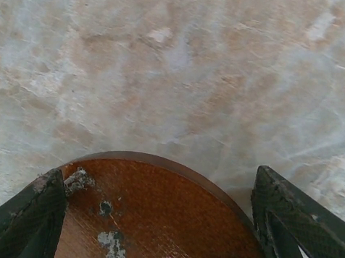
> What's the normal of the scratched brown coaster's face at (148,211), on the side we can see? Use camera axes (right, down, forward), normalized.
(-0.12, 0.12, -0.99)
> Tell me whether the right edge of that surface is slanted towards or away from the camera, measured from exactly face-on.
towards the camera
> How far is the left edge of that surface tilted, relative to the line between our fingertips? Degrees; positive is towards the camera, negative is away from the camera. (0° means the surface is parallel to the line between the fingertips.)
-10
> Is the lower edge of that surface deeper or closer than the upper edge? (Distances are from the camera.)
deeper
